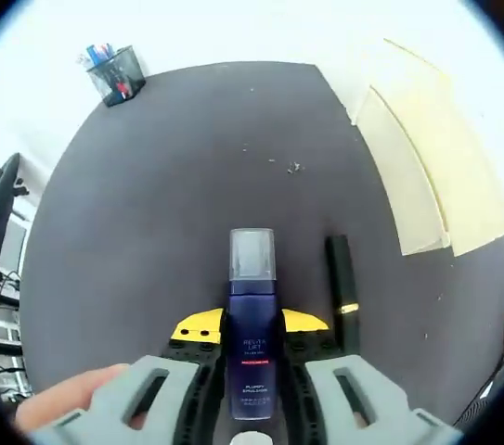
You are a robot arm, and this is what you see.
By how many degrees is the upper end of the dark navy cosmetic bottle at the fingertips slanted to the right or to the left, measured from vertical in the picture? 1° to the right.
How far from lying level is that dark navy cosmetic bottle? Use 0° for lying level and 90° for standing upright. 2°.
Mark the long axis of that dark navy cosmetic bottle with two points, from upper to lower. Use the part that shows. <254, 229> and <250, 419>
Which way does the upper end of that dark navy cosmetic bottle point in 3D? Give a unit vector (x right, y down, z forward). [0.01, -0.93, 0.38]
